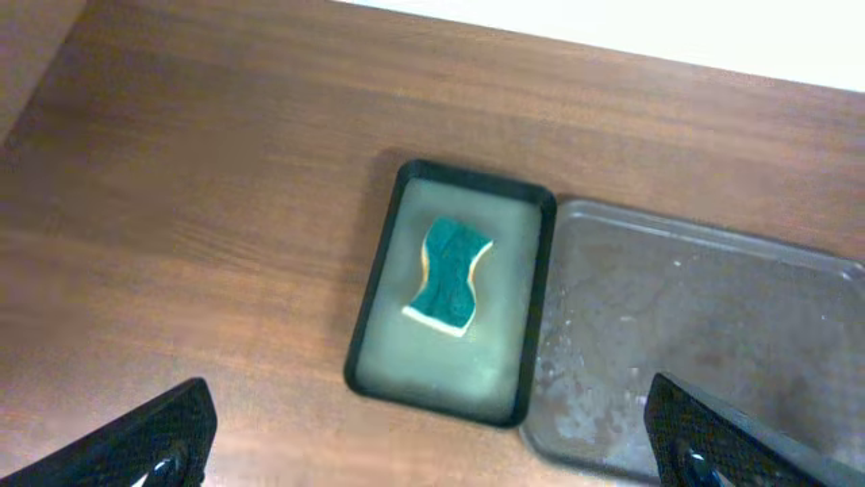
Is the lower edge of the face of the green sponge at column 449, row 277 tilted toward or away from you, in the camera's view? toward
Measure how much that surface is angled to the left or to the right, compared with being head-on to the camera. right by 5°
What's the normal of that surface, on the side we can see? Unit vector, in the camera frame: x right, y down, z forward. x=0.05, y=-0.34, z=-0.94
